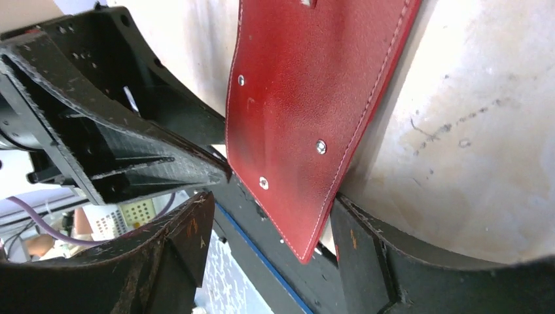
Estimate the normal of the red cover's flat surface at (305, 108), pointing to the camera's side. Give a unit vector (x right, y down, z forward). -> (-0.78, 0.25, -0.57)
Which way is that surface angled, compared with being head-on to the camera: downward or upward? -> down
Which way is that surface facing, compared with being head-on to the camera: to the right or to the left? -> left
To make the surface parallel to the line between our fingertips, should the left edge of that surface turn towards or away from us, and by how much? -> turn it 52 degrees towards us
